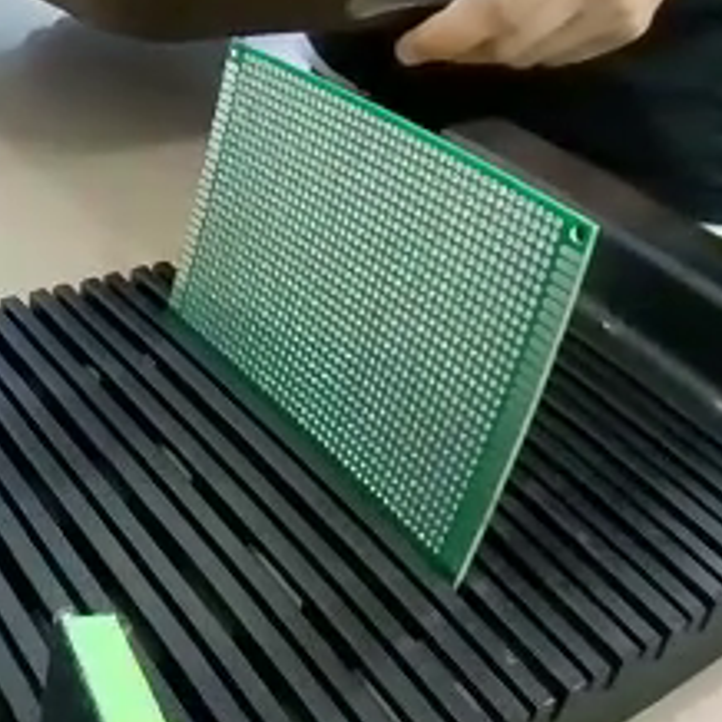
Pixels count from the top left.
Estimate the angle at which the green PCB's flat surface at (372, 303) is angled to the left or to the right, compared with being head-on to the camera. left by 47 degrees
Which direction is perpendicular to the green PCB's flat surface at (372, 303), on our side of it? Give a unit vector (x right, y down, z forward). [-0.74, 0.02, -0.68]
